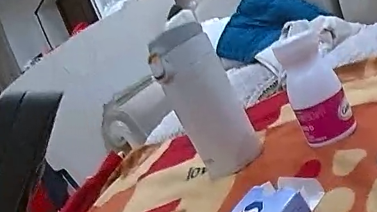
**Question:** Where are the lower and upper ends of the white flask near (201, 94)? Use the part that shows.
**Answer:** (241, 168) and (166, 20)

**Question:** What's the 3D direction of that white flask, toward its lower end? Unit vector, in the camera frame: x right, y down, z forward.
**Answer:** x=0.51, y=0.85, z=0.14

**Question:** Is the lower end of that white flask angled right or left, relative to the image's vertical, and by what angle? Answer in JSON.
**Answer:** {"direction": "right", "degrees": 27}

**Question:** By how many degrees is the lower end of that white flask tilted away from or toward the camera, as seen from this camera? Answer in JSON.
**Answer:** {"direction": "away", "degrees": 8}

